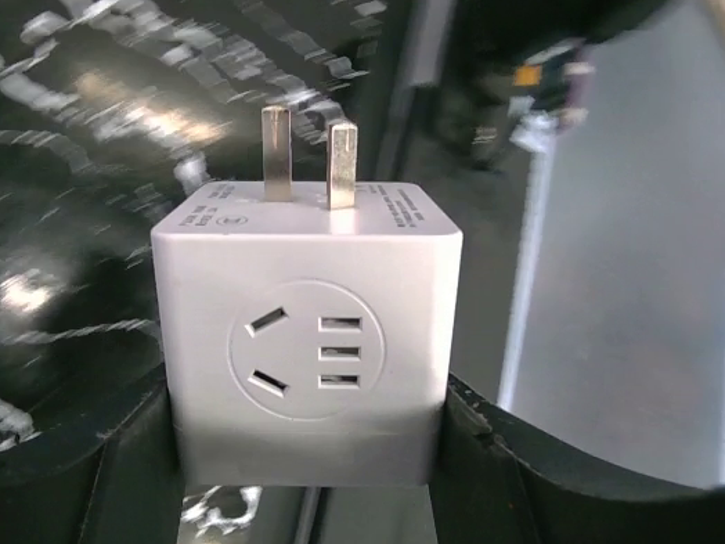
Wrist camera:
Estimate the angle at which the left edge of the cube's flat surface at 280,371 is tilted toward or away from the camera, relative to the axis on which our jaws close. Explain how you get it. Normal (right, down, forward): (0.07, 0.31, -0.95)
Line between the fingertips: (1.00, 0.02, 0.09)
Result: 0 degrees
